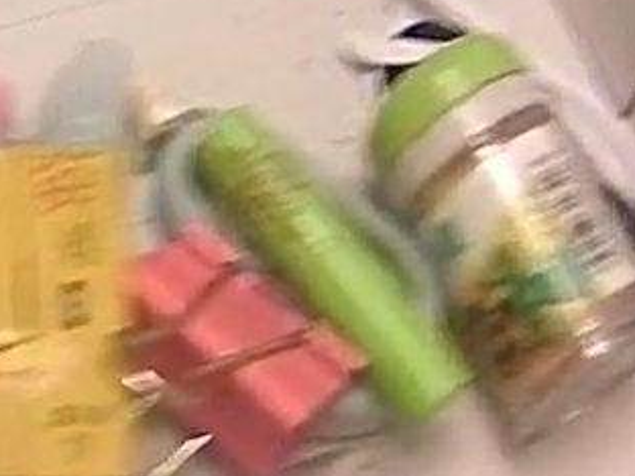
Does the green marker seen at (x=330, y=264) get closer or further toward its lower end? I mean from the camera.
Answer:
Closer.
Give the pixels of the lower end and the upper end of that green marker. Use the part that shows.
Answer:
(x=448, y=406) and (x=206, y=126)
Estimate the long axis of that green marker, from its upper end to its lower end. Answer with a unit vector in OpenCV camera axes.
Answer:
(0.66, 0.69, -0.29)
